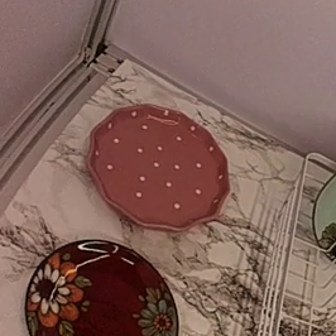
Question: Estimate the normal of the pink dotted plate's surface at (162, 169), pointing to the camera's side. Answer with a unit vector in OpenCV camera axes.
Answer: x=0.26, y=-0.57, z=-0.78

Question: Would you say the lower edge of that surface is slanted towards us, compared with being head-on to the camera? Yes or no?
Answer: yes

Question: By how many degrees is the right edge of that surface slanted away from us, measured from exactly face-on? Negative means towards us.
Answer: 18

